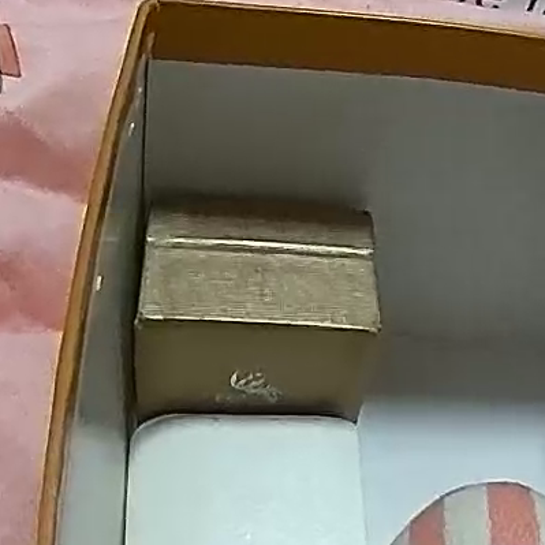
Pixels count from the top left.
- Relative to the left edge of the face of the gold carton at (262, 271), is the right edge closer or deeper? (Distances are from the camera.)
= Deeper.
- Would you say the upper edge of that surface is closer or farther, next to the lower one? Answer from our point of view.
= Farther.
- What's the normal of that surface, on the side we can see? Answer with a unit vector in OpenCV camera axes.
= [0.13, -0.66, -0.74]
